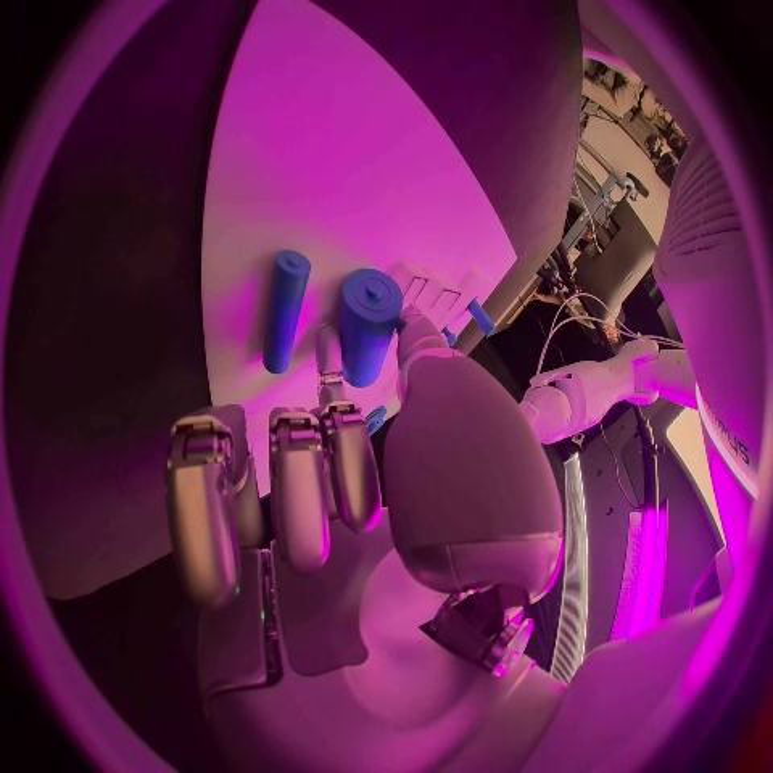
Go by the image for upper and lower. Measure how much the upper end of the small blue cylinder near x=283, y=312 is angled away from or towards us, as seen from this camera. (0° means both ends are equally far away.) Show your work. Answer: Ends: upper x=295, y=252; lower x=274, y=373
Axis, lower to upper (right, down, forward): [0.47, -0.58, -0.67]
Result: Towards by 42 degrees
